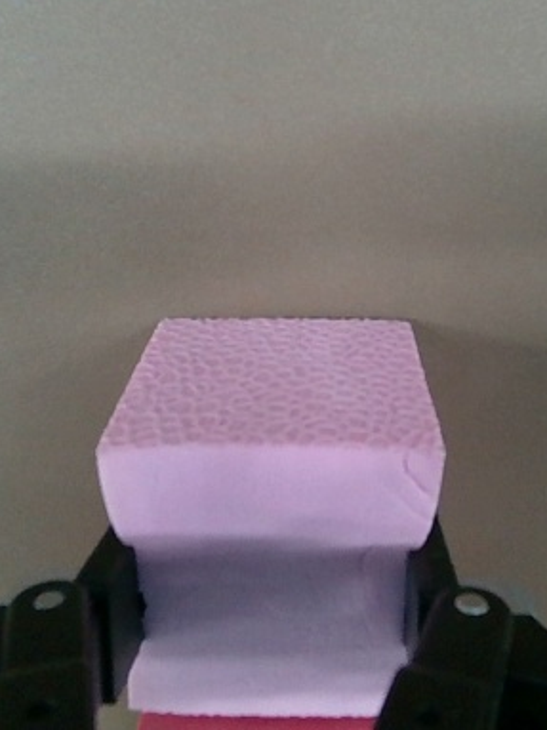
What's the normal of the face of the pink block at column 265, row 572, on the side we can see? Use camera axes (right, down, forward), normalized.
(-0.05, 0.48, -0.88)

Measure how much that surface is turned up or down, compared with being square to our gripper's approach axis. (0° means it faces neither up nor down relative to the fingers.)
Down by 17°.

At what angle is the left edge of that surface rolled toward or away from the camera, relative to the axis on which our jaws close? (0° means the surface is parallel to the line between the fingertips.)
Toward by 1°.

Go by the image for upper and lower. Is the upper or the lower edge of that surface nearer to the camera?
Upper.

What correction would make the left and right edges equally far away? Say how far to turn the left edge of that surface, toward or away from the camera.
Turn it toward the camera by 4°.

